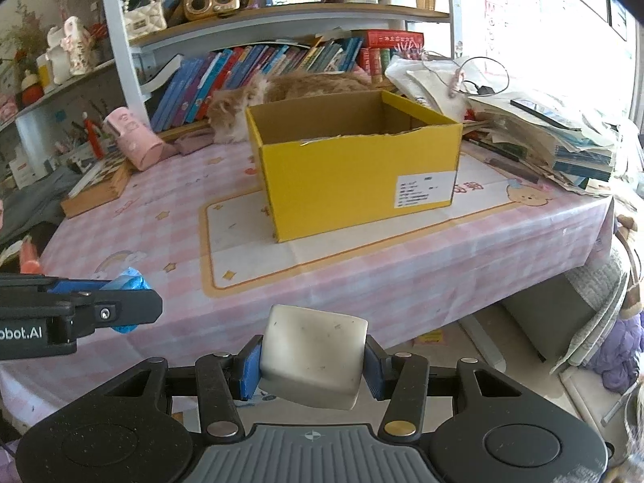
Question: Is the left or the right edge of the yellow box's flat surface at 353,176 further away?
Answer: right

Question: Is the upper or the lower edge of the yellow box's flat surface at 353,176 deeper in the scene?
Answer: lower

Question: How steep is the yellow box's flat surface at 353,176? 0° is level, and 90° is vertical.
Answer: 89°

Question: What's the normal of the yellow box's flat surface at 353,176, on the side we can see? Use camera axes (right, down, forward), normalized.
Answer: x=0.29, y=0.60, z=-0.75

